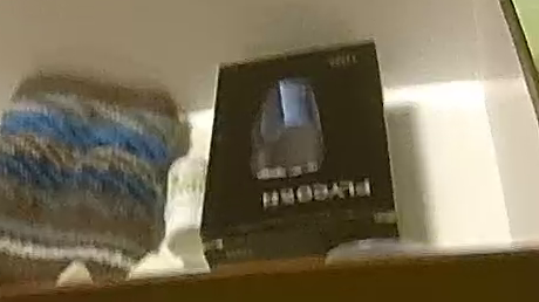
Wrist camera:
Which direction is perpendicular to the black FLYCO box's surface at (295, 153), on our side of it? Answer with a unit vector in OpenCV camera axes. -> x=-0.22, y=-0.76, z=-0.61
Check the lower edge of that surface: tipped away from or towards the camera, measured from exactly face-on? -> towards the camera
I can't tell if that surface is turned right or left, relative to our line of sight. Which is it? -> left
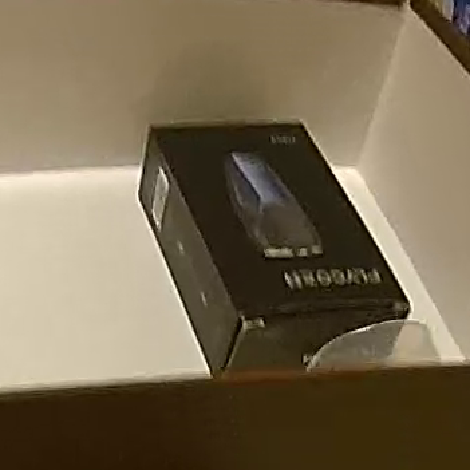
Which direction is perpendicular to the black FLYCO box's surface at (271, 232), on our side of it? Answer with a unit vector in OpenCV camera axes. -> x=0.19, y=-0.75, z=-0.64
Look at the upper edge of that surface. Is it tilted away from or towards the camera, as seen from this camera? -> away from the camera
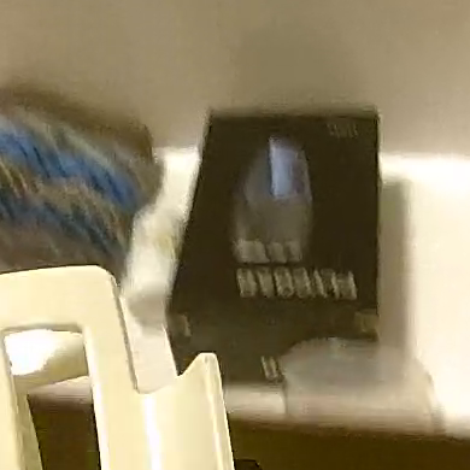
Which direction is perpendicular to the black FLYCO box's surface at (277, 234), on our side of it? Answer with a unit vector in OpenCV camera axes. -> x=-0.11, y=-0.72, z=-0.69
